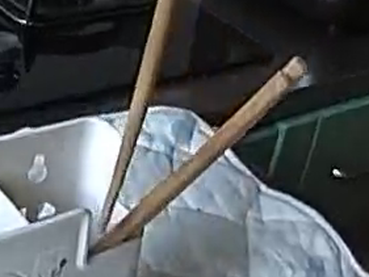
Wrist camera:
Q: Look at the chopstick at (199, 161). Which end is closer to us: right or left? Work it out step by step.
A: Ends: left (90, 258); right (304, 62)
Axis, right to left (right, down, forward): (-0.60, 0.57, 0.56)
Result: right
